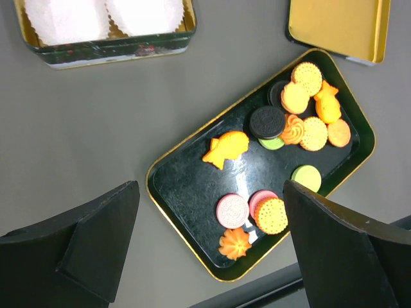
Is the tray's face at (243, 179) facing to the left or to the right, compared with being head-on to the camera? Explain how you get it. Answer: Normal (right, down, forward): x=0.26, y=-0.01, z=-0.97
Result: Right
